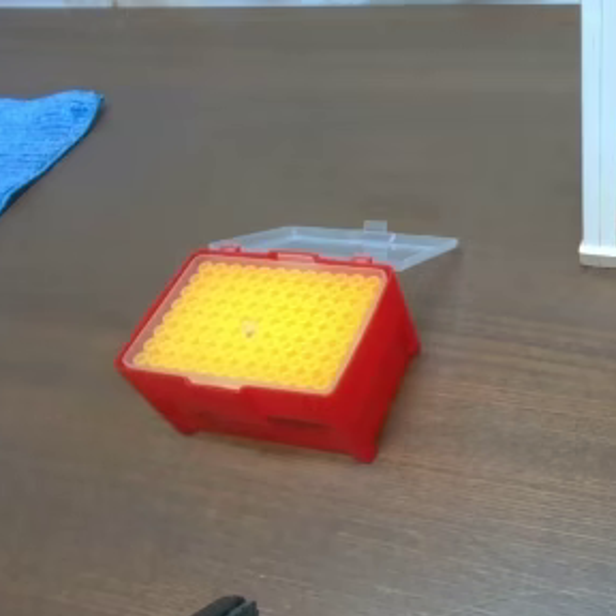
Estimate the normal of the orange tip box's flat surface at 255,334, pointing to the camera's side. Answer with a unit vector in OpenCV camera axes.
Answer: [-0.34, -0.67, -0.65]
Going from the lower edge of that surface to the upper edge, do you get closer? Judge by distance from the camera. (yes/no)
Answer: No.
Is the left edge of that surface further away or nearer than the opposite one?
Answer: Further away.
